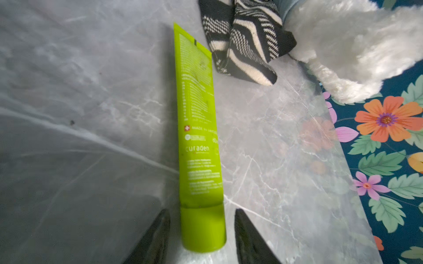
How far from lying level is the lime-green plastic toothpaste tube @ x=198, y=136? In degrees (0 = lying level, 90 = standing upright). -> 4 deg
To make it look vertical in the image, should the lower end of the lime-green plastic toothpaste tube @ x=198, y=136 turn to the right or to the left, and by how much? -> turn it 3 deg left
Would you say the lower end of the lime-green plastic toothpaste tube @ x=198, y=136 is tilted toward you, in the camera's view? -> yes
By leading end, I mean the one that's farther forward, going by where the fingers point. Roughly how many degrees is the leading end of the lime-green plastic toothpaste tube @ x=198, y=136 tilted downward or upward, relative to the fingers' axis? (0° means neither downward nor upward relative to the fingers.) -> 45 deg up
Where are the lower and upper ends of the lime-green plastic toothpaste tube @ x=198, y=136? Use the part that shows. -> x=205, y=252 and x=192, y=23
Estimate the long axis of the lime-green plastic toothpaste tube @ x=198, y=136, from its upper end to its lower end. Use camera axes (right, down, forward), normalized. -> x=0.08, y=0.95, z=-0.30
